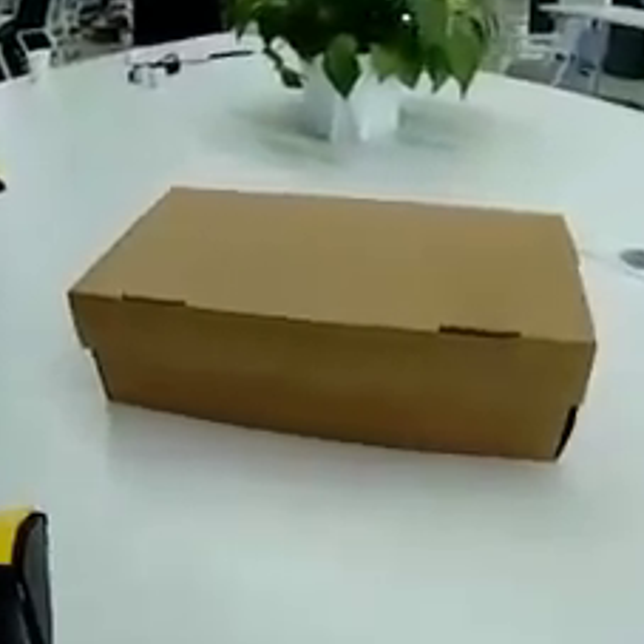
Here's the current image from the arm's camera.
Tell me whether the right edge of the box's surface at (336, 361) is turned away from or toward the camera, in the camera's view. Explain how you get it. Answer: Normal (right, down, forward): (-0.23, 0.61, -0.76)
Result: Toward.
